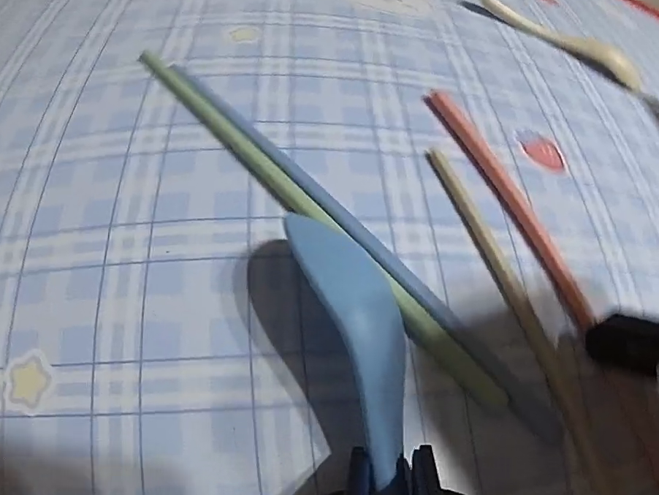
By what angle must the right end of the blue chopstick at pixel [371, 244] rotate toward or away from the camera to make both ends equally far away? turn it away from the camera by 21 degrees
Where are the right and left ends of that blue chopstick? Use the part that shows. [561, 439] and [172, 64]
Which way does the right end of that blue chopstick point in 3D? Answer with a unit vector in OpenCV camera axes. x=0.68, y=0.67, z=-0.30
